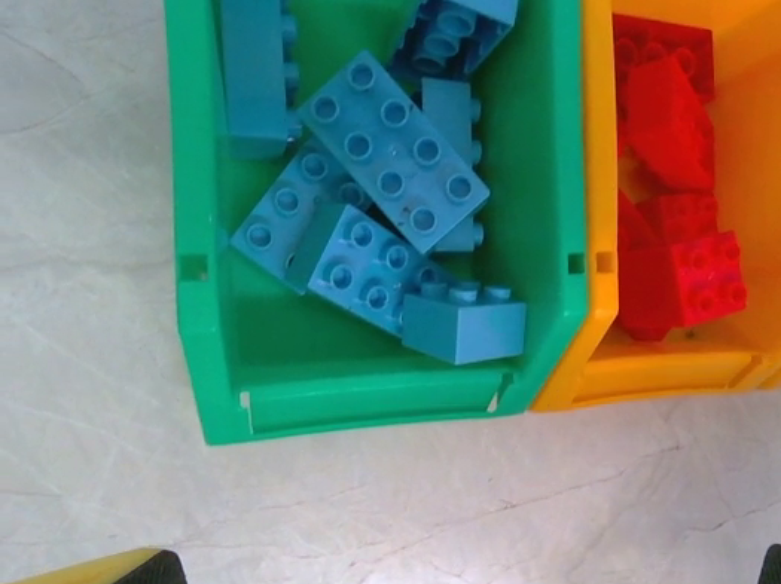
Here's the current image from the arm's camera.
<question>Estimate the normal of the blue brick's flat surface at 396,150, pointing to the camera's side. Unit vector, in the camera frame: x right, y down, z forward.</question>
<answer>x=-0.06, y=-0.05, z=-1.00</answer>
